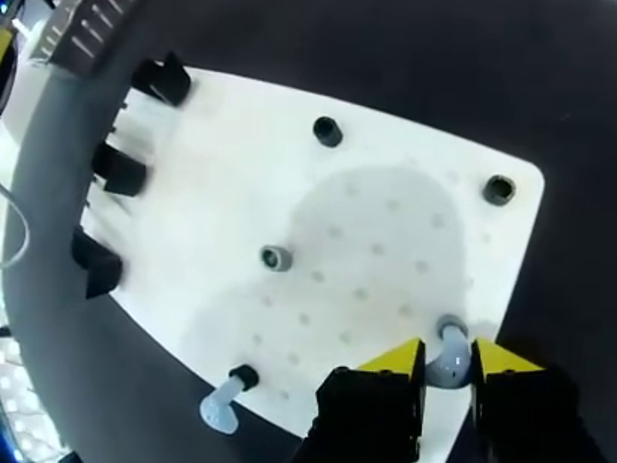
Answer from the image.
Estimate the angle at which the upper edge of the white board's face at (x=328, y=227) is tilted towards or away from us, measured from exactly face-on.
8 degrees away from us
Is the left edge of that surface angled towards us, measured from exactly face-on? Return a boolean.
False
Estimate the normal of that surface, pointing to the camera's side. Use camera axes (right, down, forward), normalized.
(-0.37, -0.12, -0.92)
